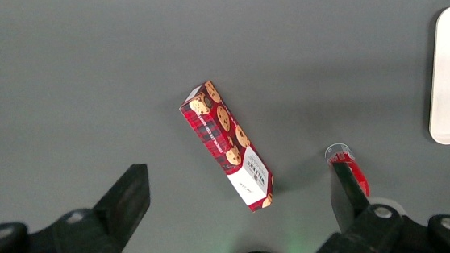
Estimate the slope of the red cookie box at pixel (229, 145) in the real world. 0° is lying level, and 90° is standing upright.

1 deg

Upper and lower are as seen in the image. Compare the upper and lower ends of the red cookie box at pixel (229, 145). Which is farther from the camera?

lower

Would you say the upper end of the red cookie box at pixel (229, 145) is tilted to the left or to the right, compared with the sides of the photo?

left

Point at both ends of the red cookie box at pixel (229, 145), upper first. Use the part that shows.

(191, 90) and (269, 204)

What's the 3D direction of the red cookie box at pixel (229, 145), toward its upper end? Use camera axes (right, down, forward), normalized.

x=-0.55, y=-0.79, z=-0.28

